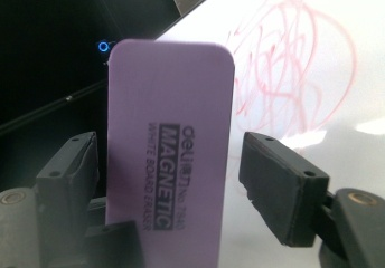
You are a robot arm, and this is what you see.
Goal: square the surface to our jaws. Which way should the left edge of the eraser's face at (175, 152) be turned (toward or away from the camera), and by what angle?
Turn it 1 degree away from the camera
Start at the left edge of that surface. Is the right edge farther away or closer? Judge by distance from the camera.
Farther away
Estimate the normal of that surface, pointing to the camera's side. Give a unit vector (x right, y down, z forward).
[0.21, 0.04, -0.98]
